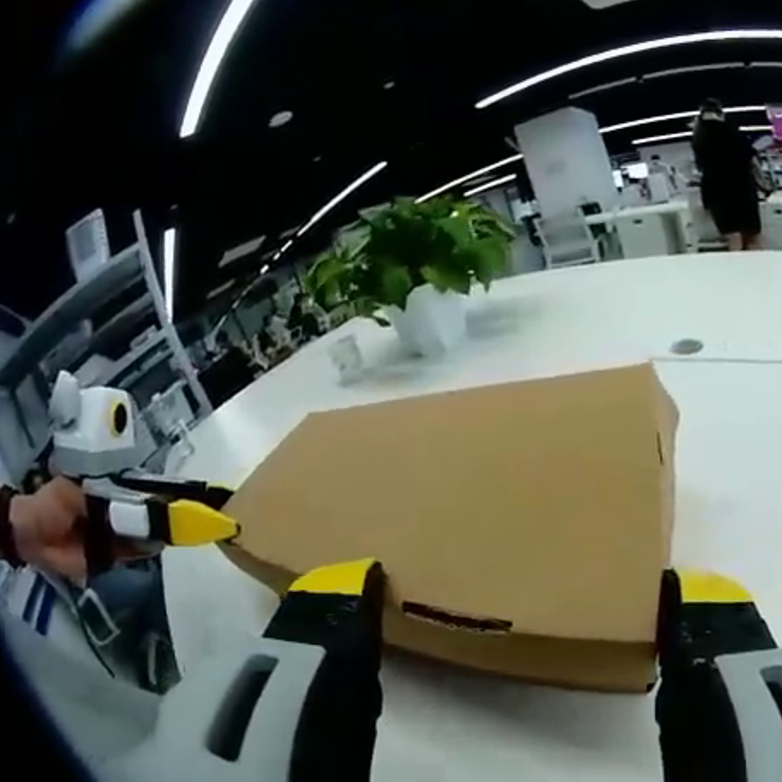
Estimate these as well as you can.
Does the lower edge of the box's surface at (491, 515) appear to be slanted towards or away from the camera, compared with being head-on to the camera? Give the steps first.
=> Normal (right, down, forward): x=-0.45, y=-0.82, z=-0.35
Result: towards
